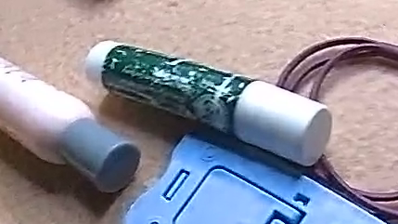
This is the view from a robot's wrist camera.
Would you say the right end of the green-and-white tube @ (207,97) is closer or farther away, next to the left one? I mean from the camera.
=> closer
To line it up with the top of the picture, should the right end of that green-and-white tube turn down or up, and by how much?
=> turn it up by 20 deg
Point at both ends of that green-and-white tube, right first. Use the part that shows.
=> (325,145) and (86,58)
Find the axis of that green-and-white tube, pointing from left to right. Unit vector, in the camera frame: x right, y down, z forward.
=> [0.79, 0.29, -0.54]
